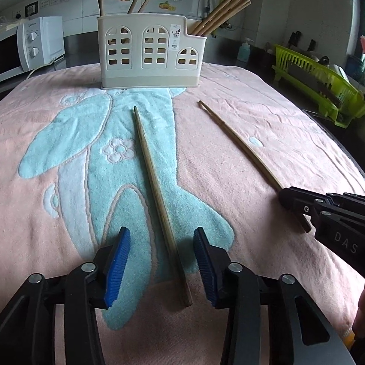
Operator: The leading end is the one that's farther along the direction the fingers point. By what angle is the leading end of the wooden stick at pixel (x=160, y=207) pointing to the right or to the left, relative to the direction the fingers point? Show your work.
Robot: Ends: upper (x=134, y=106); lower (x=188, y=306)
Axis, lower to upper (right, down, forward): (-0.29, -0.77, 0.56)
Fingers: (-0.12, -0.25, 0.96)
Result: Left by 17°.
